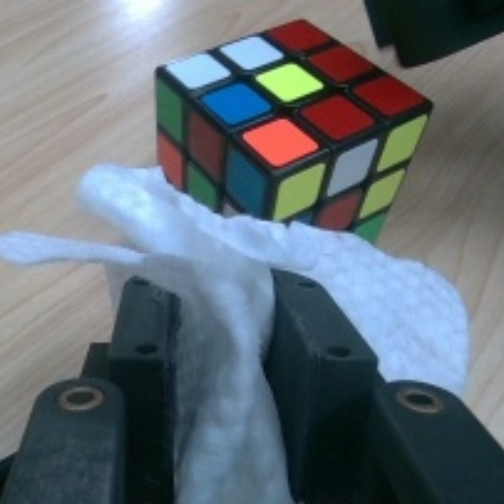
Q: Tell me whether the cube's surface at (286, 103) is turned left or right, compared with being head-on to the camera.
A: Right
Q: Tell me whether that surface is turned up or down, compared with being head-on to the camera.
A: Up
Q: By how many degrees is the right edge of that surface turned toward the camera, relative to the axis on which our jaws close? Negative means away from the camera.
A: 1
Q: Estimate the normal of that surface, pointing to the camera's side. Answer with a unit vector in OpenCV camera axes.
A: (0.11, -0.65, -0.76)
